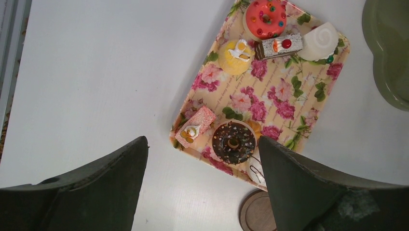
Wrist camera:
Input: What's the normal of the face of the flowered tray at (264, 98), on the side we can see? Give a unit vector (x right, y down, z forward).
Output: (0.11, 0.04, -0.99)
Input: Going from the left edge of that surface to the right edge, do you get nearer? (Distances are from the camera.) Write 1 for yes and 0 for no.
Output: 0
